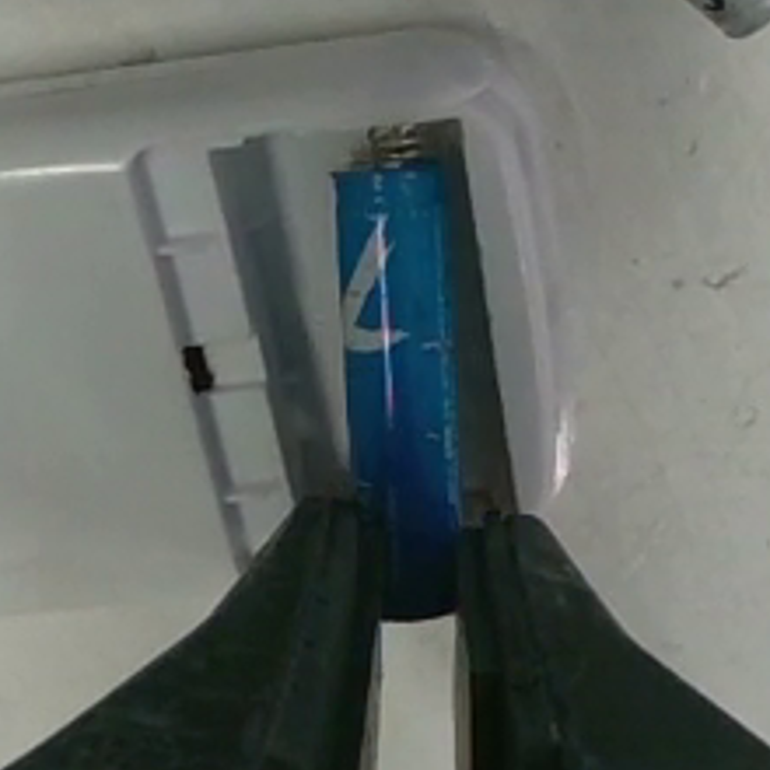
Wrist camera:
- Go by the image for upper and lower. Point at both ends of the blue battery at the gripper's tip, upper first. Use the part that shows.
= [385, 137] and [423, 618]
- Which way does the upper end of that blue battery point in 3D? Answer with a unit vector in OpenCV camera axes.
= (-0.08, -0.96, -0.25)
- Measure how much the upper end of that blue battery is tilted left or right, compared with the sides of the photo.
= 5 deg left.
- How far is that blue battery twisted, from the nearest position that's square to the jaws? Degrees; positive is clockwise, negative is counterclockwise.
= -5
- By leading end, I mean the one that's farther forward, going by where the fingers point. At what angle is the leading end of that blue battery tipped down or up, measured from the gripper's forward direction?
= 53 deg up.
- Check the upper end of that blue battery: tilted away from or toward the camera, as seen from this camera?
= Toward the camera.
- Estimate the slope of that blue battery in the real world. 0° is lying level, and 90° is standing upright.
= 19 deg.
